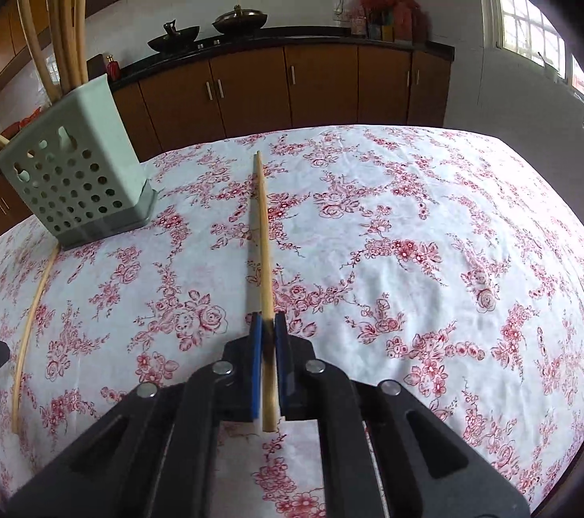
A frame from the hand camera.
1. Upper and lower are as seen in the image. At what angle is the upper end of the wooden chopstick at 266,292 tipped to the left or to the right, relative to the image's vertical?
2 deg to the left
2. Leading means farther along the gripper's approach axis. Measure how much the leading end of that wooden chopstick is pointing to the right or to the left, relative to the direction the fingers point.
3 deg to the left
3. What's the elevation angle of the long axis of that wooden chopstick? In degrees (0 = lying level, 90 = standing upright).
2 deg
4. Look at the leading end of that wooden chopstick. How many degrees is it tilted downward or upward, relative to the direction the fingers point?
34 deg upward
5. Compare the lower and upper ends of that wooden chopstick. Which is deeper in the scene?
The upper end
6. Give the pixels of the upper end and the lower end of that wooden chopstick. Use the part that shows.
261,151 and 272,431
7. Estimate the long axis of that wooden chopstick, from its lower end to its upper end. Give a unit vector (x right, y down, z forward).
x=-0.10, y=-0.75, z=0.65
